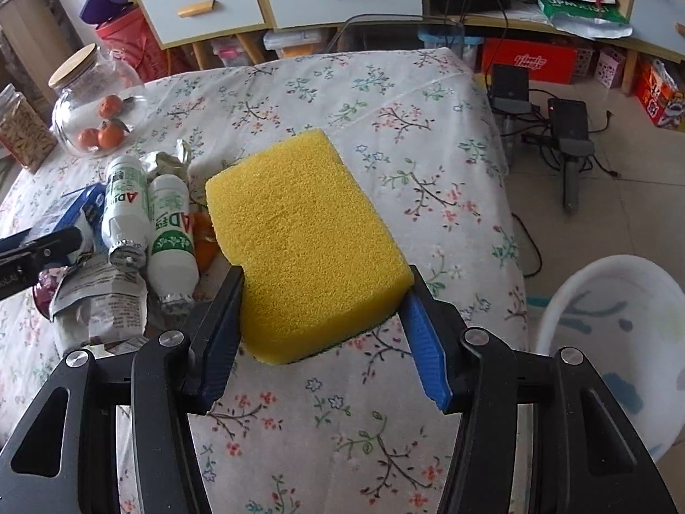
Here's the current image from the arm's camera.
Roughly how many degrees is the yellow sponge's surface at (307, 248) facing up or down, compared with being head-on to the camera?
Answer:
Up by 32 degrees.
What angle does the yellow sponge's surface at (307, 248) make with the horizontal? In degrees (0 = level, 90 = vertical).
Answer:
4 degrees.
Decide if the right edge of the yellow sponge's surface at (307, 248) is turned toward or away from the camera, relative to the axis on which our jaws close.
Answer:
Toward.
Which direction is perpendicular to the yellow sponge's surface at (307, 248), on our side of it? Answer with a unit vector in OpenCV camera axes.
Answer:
(-0.16, -0.49, -0.86)
